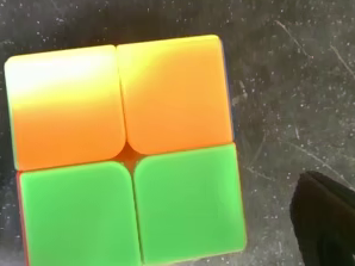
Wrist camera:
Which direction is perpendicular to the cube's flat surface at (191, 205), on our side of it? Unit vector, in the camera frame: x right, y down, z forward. (0.29, 0.17, -0.94)
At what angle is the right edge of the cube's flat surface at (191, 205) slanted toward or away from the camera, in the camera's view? away by 20 degrees
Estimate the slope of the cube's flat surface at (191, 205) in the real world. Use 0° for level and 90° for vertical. 1 degree
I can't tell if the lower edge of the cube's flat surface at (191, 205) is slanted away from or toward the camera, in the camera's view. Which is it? away
